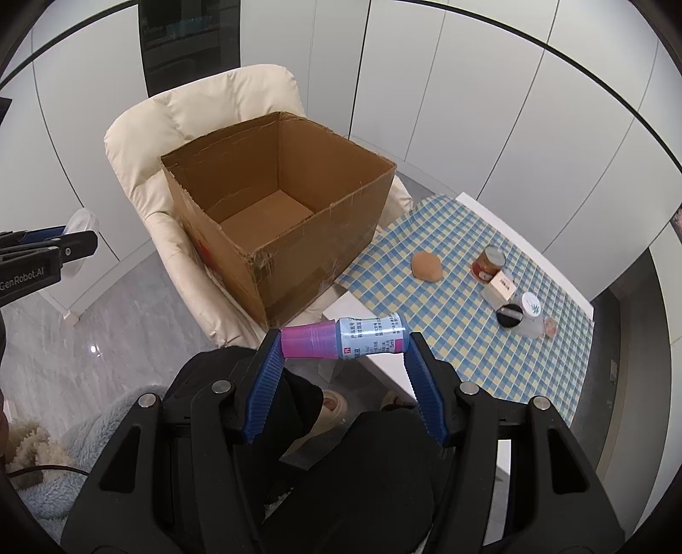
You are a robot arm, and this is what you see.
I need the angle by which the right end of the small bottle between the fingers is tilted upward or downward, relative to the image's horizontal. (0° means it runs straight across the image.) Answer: 5 degrees up
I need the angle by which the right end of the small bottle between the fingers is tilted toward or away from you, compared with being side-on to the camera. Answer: 4 degrees toward
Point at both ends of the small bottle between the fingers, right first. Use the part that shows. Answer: [409, 332] and [281, 344]
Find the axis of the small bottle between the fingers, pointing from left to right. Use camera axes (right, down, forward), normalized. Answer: (0.99, -0.10, -0.05)
